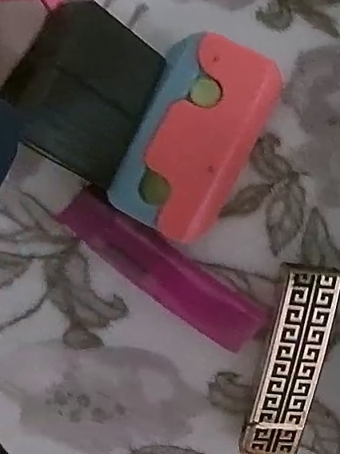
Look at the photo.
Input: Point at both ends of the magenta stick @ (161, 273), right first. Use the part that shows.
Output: (259, 336) and (69, 202)
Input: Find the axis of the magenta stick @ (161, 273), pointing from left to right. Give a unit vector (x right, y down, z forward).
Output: x=0.79, y=0.61, z=0.01
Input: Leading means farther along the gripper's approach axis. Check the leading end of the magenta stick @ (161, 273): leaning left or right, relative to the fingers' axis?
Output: left
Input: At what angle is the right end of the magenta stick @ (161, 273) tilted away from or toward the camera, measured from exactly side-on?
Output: away from the camera by 3 deg
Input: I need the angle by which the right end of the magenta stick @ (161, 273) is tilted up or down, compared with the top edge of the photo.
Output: down by 35 deg
